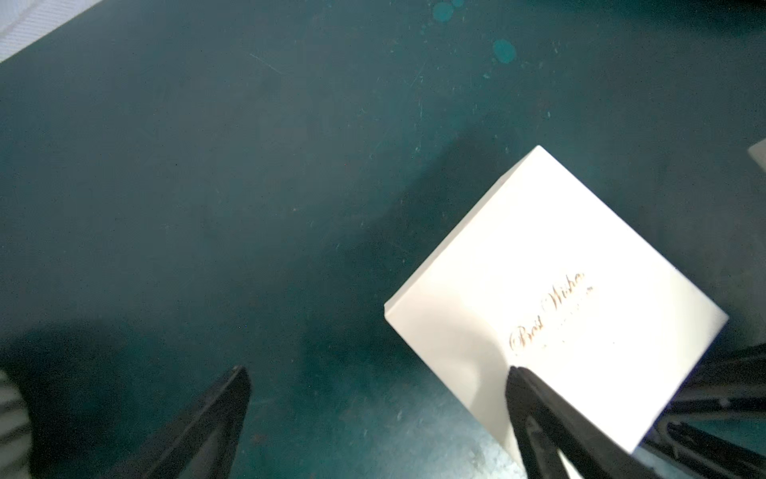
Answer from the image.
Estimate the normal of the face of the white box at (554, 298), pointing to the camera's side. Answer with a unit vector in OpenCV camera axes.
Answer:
x=-0.02, y=-0.17, z=-0.98
